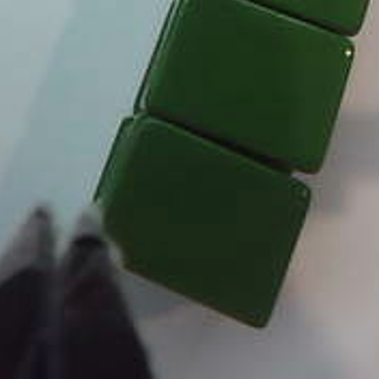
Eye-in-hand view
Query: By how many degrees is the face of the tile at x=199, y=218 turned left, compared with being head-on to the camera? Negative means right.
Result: -5
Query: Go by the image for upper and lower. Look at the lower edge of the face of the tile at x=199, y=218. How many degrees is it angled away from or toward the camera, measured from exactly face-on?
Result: 4° away
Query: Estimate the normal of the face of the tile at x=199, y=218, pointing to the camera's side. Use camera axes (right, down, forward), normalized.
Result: x=0.08, y=0.05, z=-1.00
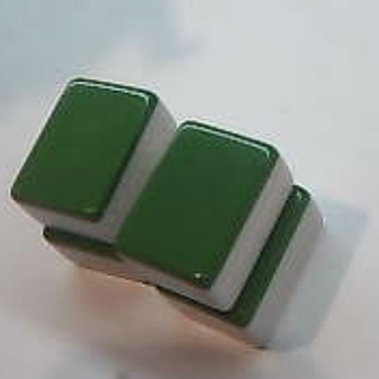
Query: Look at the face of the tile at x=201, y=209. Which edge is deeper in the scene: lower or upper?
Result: Upper
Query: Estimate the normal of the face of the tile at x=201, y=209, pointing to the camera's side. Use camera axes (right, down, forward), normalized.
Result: x=-0.34, y=-0.45, z=-0.83
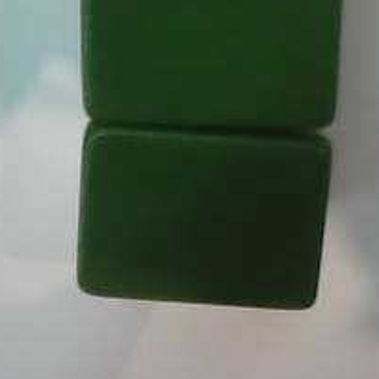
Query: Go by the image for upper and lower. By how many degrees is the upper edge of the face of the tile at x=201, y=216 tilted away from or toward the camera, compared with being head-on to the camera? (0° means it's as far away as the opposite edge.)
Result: 25° toward
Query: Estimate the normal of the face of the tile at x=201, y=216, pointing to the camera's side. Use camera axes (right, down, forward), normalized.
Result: x=-0.09, y=0.40, z=-0.91
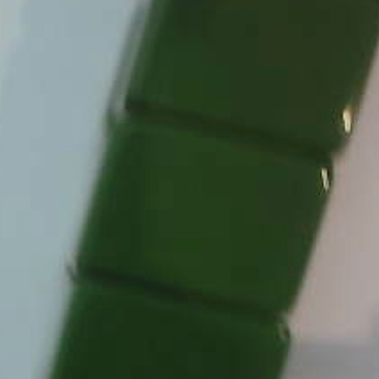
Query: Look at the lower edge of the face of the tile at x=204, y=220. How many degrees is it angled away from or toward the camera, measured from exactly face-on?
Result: 4° toward
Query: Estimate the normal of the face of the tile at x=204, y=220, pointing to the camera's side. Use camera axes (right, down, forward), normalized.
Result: x=0.20, y=-0.11, z=-0.97
